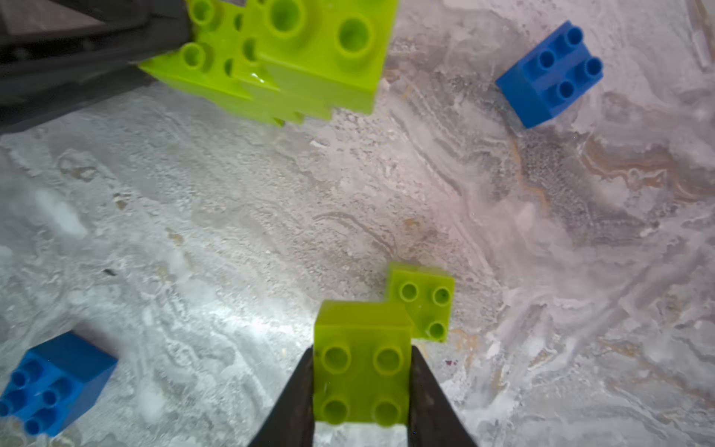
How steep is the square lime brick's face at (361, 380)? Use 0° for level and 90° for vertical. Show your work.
Normal (right, down, forward): x=-0.06, y=-0.03, z=-1.00
Up: x=0.02, y=0.07, z=-1.00
Result: 8 degrees
